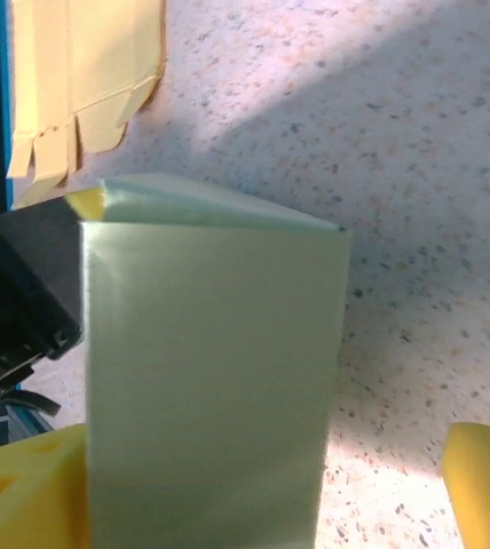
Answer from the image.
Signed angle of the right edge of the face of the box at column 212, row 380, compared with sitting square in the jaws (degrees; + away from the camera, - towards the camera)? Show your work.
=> Normal (right, down, forward): [0.12, 0.19, -0.97]
Line between the fingertips: [1.00, -0.01, -0.07]
Result: 11
